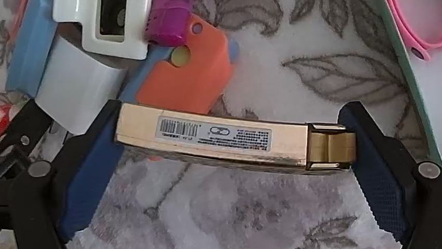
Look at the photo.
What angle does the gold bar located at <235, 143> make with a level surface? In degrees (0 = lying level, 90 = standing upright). 9 degrees
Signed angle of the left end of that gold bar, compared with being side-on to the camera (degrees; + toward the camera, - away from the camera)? 0
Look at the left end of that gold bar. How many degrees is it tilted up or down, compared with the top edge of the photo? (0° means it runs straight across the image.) up by 8 degrees
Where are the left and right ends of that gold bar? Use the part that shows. <117, 120> and <355, 154>
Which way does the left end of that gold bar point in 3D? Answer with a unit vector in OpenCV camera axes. x=-0.99, y=-0.15, z=0.05
